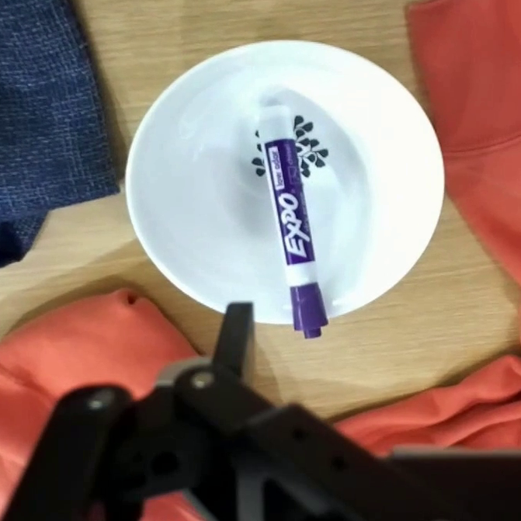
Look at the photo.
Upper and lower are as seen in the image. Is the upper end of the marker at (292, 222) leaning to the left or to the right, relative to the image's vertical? Left
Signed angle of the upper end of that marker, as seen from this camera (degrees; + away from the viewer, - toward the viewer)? 0
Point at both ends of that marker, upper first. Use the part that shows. (271, 104) and (312, 337)
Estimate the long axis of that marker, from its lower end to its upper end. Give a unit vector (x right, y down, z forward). x=-0.18, y=-0.98, z=-0.05
